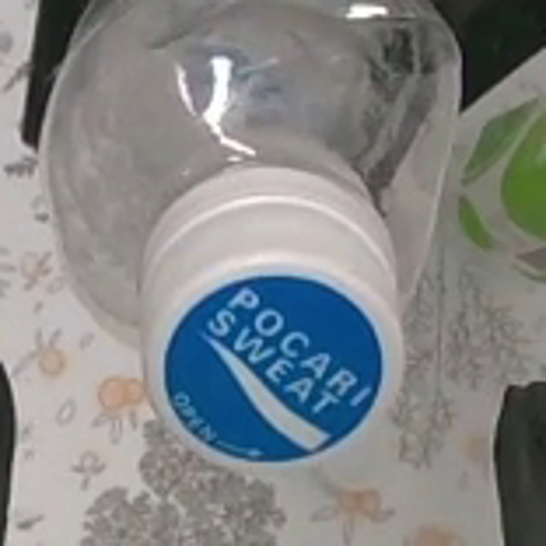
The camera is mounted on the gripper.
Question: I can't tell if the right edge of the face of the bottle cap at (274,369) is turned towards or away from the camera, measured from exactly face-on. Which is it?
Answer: away

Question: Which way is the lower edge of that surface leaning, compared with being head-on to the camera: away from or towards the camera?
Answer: away

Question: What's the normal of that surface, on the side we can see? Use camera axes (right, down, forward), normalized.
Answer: [0.12, 0.45, -0.88]

